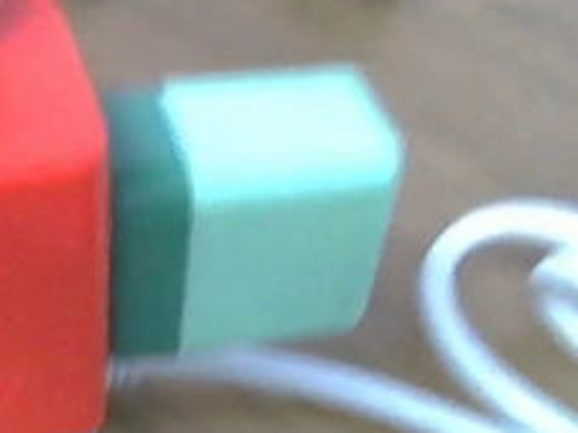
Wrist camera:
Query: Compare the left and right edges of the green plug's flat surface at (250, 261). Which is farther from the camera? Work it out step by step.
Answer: Normal (right, down, forward): x=0.34, y=0.65, z=-0.68
Result: Right
